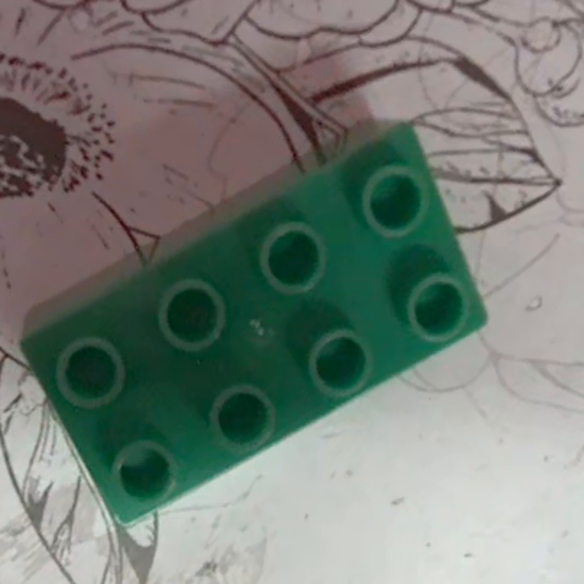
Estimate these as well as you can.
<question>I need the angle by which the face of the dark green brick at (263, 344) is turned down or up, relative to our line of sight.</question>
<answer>10 degrees down.</answer>
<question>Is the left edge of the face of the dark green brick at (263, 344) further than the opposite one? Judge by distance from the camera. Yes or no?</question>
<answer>No.</answer>
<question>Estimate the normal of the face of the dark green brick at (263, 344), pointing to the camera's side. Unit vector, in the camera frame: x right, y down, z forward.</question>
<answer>x=0.21, y=0.12, z=-0.97</answer>
